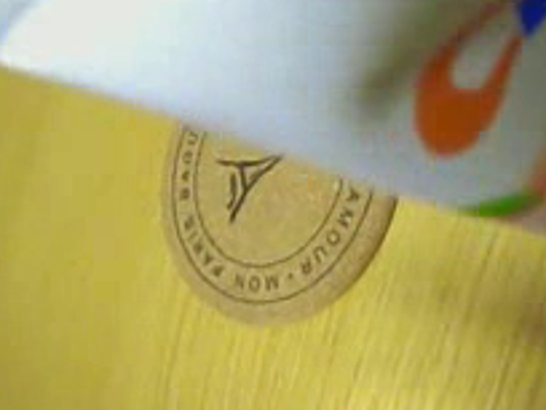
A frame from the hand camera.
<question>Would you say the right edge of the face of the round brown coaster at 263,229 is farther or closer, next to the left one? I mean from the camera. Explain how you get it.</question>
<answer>Normal (right, down, forward): [-0.66, -0.15, -0.73]
Result: closer</answer>
